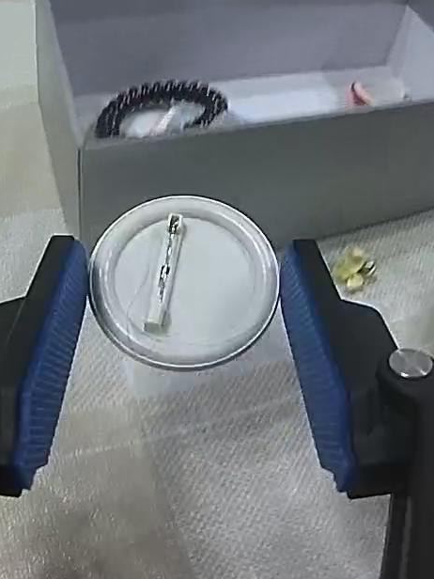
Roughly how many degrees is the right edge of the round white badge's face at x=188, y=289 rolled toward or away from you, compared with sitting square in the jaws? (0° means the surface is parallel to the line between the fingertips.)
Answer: 1 degree away
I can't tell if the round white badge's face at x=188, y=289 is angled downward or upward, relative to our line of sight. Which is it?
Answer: Up
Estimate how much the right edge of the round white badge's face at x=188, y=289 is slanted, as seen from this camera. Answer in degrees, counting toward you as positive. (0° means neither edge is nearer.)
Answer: -3
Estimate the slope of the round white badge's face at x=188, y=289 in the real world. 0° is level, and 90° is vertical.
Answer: 13 degrees
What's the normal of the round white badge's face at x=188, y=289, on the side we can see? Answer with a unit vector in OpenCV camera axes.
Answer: (0.09, -0.35, -0.93)
